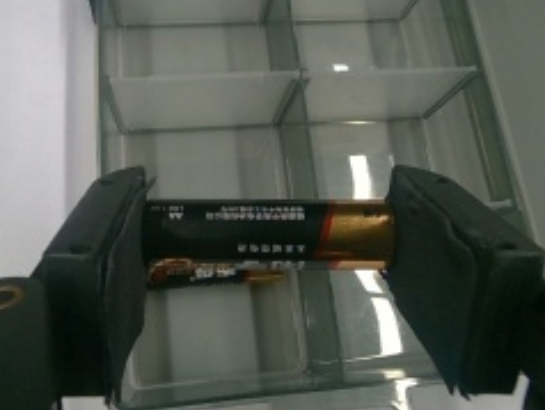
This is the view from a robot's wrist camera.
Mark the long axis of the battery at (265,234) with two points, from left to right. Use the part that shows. (142,227) and (392,242)
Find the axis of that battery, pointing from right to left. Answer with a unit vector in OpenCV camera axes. (-0.99, -0.06, -0.11)
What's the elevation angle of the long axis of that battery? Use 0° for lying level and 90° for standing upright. 3°
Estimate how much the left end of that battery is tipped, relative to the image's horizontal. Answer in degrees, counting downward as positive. -3
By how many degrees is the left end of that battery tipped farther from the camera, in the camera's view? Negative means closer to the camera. -6
